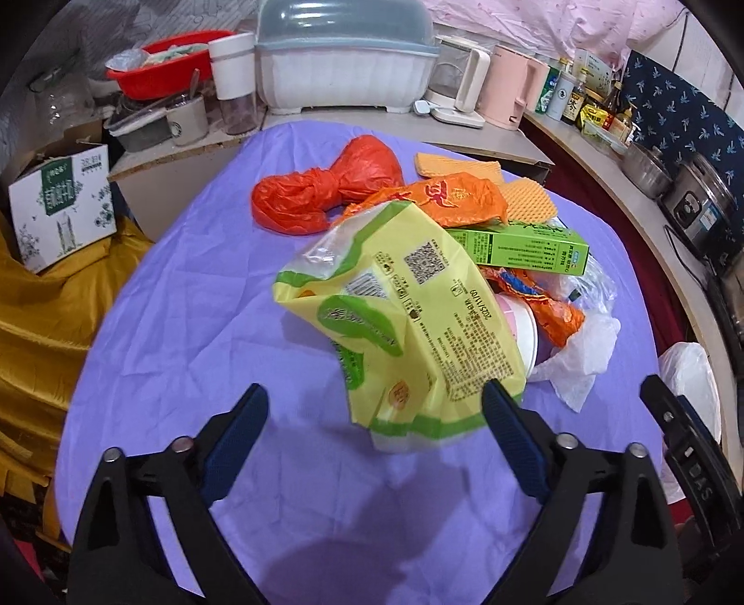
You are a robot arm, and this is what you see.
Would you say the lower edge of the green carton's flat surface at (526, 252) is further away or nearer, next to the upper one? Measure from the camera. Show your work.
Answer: Normal (right, down, forward): (-0.32, 0.47, -0.82)
Result: Further away.
